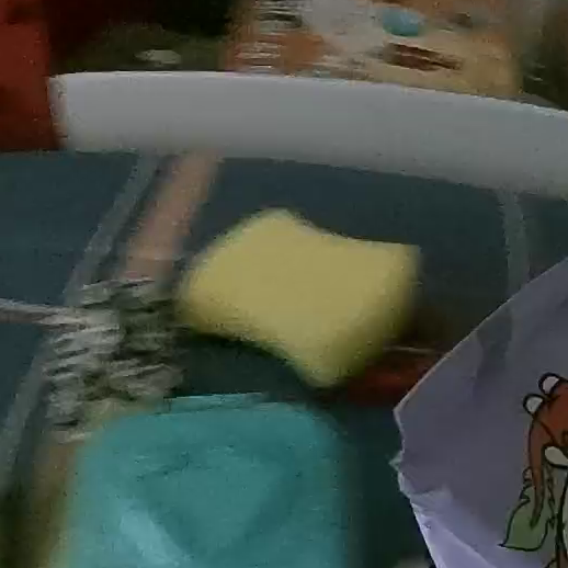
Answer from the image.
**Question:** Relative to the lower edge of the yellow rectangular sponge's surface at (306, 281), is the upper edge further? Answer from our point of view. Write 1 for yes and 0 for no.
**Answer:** 1

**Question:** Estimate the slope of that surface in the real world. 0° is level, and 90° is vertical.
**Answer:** 12°

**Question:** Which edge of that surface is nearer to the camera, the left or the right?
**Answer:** Right

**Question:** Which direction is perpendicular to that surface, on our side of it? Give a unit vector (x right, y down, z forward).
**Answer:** [-0.22, -0.72, -0.66]

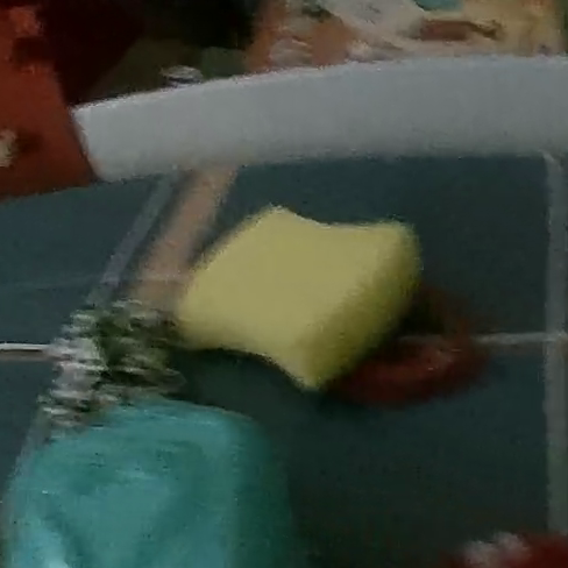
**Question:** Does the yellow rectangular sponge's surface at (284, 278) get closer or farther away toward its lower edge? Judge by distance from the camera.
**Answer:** Closer

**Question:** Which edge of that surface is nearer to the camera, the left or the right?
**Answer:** Right

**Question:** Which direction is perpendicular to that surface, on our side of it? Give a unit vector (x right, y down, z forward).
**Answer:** [-0.44, -0.71, -0.55]

